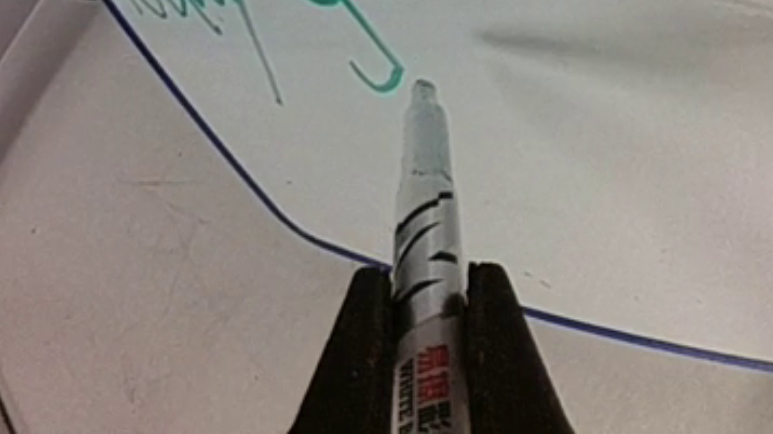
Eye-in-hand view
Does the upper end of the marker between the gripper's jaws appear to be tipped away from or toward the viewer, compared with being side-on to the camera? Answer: Away.
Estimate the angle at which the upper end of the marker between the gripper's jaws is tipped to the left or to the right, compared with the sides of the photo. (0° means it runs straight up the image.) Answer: Left by 1 degree.
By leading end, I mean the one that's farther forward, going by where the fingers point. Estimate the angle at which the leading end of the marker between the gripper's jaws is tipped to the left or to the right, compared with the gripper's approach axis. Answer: Left by 1 degree.
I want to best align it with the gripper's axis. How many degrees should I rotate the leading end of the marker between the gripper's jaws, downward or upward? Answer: Turn it up by 11 degrees.
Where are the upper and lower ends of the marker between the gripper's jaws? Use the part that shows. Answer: 426,80 and 430,433
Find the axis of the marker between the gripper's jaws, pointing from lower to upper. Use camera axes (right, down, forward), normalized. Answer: x=0.04, y=-0.62, z=0.78
